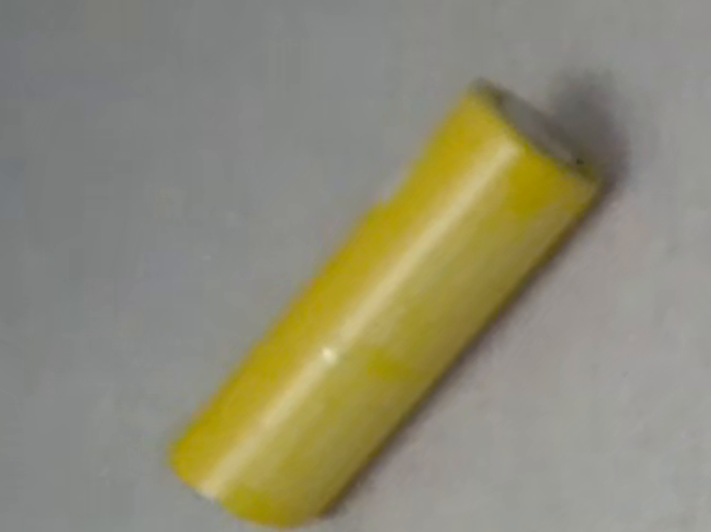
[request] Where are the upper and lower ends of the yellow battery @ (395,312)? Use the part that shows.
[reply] (551,126) and (228,511)
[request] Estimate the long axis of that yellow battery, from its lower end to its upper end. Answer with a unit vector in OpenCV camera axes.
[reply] [0.54, -0.75, -0.37]
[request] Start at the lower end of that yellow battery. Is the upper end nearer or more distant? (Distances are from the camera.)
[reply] Nearer
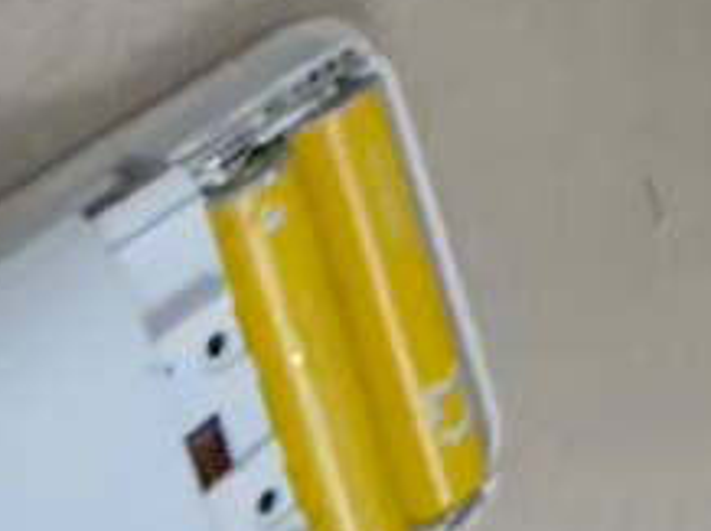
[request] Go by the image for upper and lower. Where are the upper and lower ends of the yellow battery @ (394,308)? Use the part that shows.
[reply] (335,102) and (456,522)
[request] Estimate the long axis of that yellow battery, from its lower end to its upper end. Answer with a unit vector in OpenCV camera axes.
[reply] [-0.32, -0.87, -0.36]
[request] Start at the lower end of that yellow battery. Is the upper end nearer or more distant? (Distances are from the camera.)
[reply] Nearer
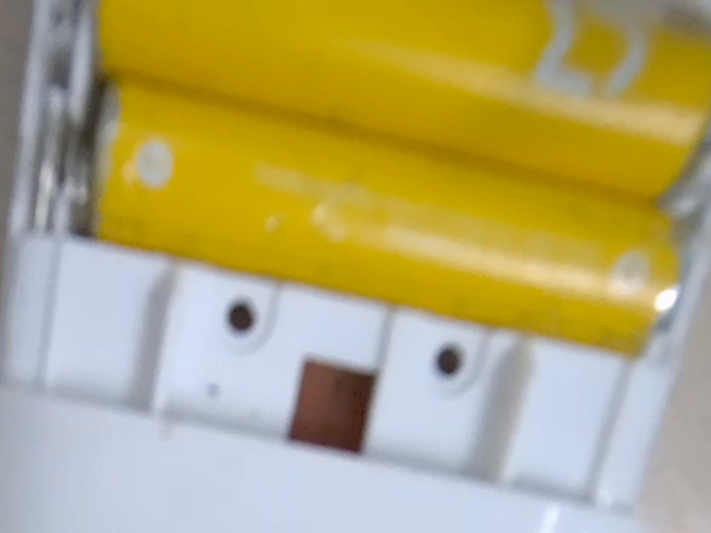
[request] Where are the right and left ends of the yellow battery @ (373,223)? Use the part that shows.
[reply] (676,296) and (93,155)
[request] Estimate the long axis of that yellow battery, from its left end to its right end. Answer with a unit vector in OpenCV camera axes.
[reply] [0.95, 0.24, 0.20]
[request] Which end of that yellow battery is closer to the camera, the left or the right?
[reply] The left end
